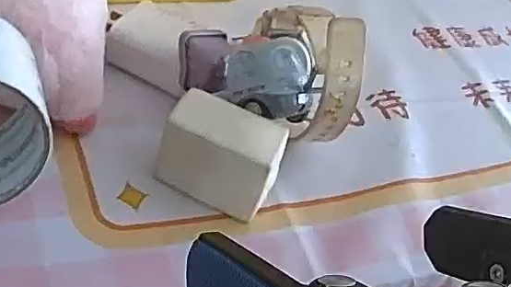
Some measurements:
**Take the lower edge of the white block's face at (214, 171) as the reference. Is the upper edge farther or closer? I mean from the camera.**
closer

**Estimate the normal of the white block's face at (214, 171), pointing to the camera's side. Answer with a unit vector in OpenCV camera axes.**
x=-0.29, y=0.58, z=-0.76

